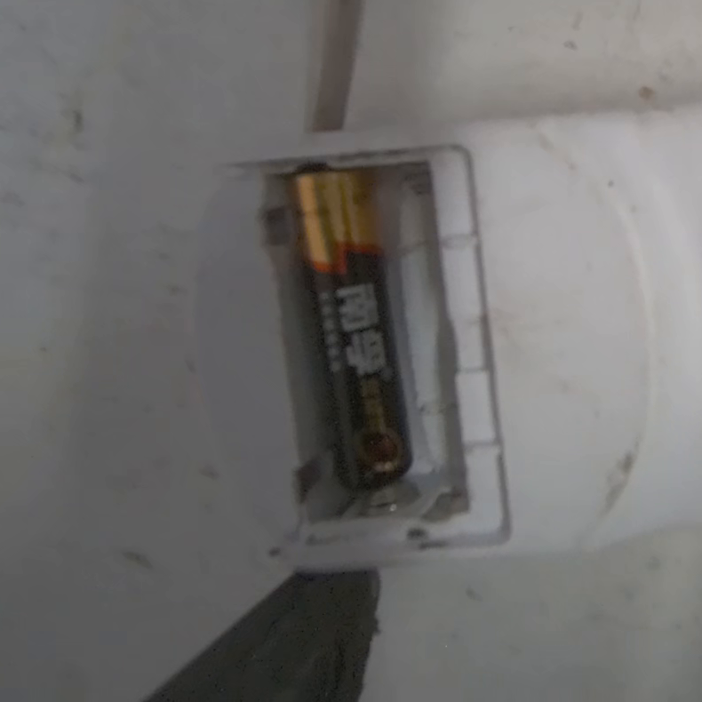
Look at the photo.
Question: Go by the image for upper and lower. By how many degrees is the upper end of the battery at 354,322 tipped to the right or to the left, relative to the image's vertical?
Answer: 11° to the left.

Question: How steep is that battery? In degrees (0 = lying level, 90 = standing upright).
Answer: 0°.

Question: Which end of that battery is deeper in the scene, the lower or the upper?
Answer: The lower end.

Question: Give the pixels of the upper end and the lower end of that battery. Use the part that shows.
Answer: 324,164 and 384,487

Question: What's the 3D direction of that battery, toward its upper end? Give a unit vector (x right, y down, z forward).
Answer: (-0.22, -0.95, -0.21)

